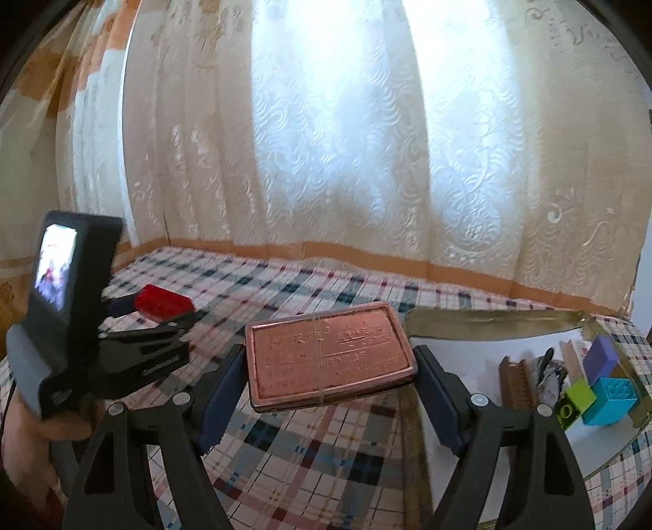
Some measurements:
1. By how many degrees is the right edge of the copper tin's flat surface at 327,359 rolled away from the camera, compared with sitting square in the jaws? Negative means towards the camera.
0
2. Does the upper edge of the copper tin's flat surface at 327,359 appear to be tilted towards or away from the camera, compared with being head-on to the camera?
away
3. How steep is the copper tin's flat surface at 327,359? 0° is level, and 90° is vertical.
21 degrees
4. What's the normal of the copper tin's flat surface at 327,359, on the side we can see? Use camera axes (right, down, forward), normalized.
[-0.01, -0.69, -0.72]
